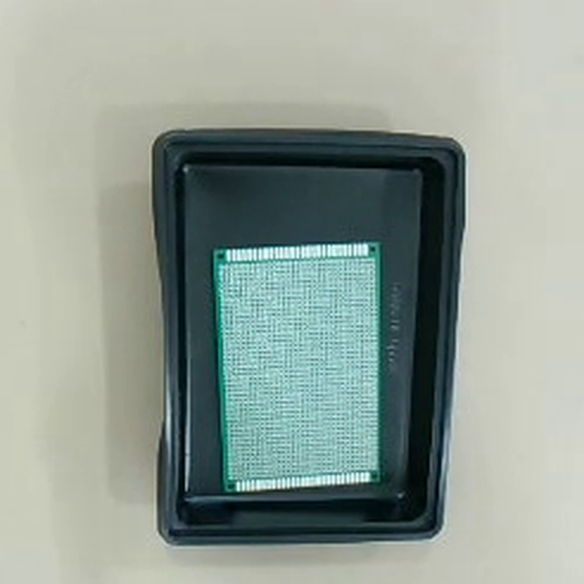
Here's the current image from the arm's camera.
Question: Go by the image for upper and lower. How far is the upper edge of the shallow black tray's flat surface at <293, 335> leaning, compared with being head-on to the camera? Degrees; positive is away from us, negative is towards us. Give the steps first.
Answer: Normal (right, down, forward): [0.17, 0.11, -0.98]
Result: -9

